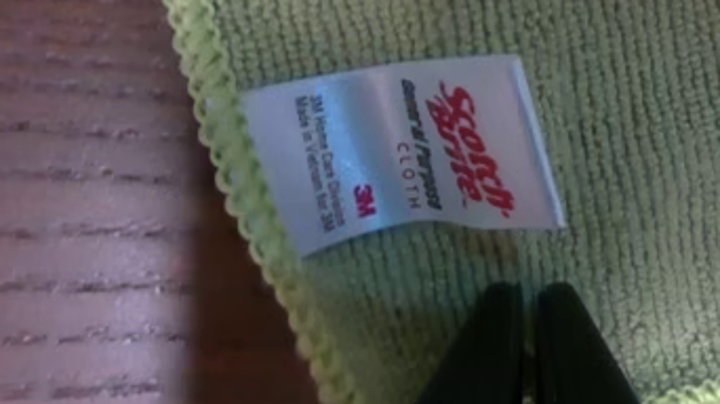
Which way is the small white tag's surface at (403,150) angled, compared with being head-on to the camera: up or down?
Down.
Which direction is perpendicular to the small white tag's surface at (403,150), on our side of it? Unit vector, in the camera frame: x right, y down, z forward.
[-0.04, 0.28, -0.96]
